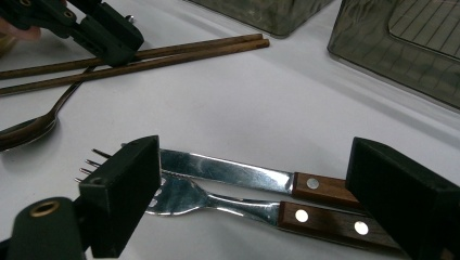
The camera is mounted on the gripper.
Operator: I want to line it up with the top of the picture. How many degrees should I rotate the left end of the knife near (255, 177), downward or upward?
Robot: turn it 11 degrees downward
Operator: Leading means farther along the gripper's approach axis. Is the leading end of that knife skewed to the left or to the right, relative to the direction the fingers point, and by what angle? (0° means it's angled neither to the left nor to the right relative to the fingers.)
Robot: 73 degrees to the left
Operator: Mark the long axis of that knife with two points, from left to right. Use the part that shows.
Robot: (159, 158) and (364, 198)
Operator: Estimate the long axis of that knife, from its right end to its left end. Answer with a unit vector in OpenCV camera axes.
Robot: (-0.96, -0.14, 0.25)
